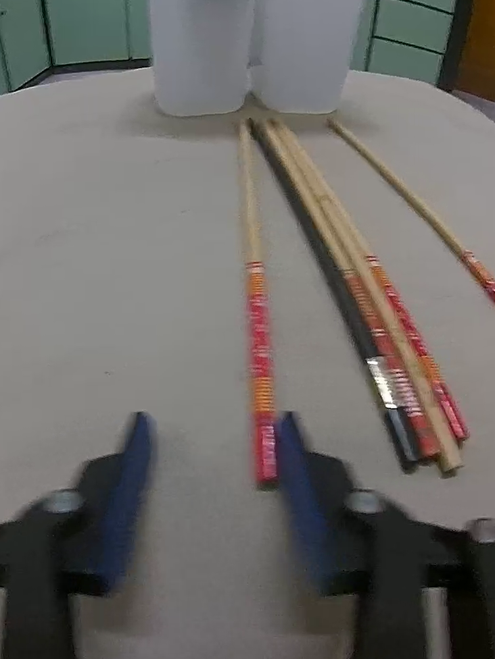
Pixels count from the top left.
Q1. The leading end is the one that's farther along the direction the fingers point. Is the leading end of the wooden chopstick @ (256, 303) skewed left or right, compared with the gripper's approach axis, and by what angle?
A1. Right by 1°.

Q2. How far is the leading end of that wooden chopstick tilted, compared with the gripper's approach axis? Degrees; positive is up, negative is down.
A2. 36

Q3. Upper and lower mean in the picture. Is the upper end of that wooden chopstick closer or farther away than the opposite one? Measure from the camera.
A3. Farther away.

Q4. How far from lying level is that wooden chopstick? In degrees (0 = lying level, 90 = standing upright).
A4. 0°.

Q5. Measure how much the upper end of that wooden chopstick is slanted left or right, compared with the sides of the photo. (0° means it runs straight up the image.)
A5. Left by 4°.

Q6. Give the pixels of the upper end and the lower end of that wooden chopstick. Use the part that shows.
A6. (241, 121) and (266, 485)

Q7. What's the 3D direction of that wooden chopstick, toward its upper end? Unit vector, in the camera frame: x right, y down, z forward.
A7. (-0.04, -0.79, 0.61)

